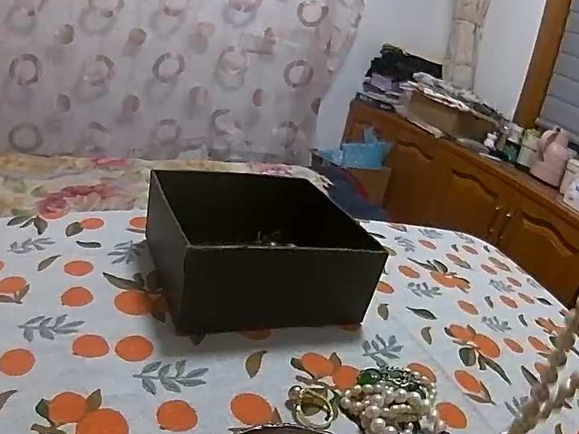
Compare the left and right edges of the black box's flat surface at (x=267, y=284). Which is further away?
the right edge

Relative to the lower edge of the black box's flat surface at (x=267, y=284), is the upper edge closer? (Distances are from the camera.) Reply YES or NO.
YES

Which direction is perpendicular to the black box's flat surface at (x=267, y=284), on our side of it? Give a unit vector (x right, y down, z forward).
[0.39, 0.42, -0.82]

